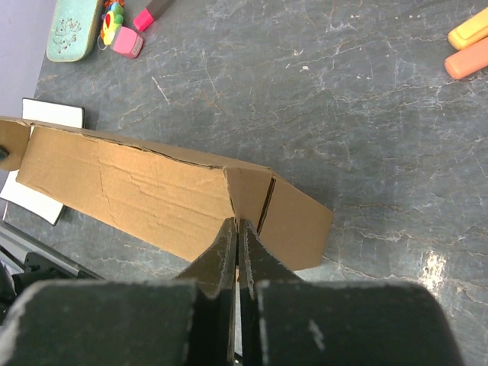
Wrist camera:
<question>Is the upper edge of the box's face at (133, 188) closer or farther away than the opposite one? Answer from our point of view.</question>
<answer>farther away</answer>
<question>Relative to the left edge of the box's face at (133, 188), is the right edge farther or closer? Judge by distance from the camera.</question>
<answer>closer</answer>
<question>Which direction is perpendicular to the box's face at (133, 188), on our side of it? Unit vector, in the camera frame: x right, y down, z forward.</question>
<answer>[-0.49, -0.13, -0.86]</answer>
